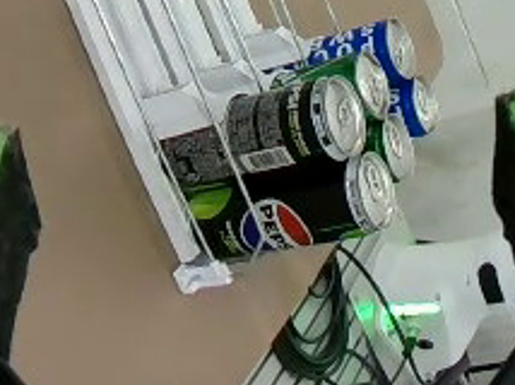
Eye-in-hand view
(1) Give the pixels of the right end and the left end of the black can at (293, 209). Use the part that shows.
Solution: (392, 186) and (193, 230)
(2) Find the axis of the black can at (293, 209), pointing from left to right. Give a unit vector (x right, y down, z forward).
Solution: (0.86, -0.20, -0.47)
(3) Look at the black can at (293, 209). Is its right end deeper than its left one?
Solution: No
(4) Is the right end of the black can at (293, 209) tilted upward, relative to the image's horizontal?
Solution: Yes
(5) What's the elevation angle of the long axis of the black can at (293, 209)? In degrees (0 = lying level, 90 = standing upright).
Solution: 86 degrees
